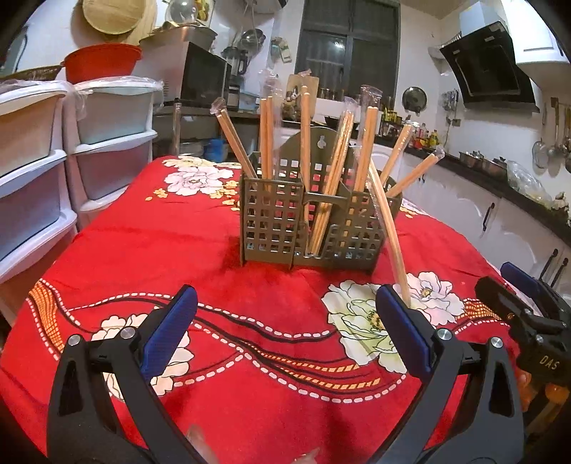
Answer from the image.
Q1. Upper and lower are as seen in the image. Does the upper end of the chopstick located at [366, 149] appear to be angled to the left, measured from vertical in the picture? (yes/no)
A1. No.

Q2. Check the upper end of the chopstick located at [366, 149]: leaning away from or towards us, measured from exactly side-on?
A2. Towards us.

